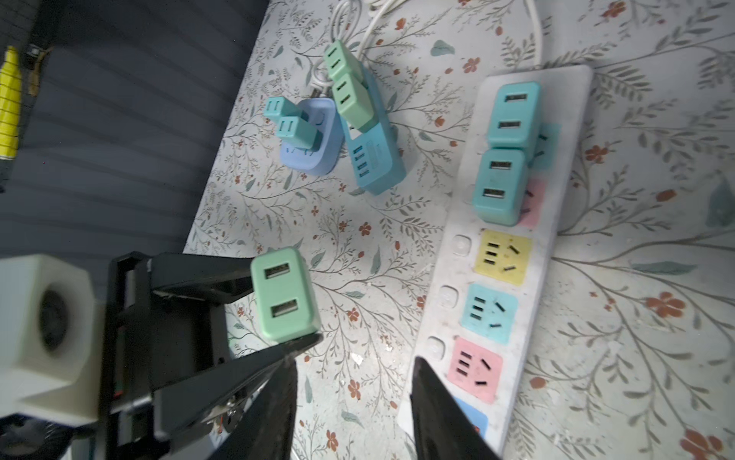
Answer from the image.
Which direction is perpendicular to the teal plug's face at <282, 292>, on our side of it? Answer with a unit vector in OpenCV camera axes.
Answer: (0.09, -0.38, -0.92)
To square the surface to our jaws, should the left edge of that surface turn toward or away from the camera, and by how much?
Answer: Turn it away from the camera by 2°.
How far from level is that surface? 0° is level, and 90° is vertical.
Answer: 39°.
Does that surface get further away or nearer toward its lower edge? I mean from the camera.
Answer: Nearer.
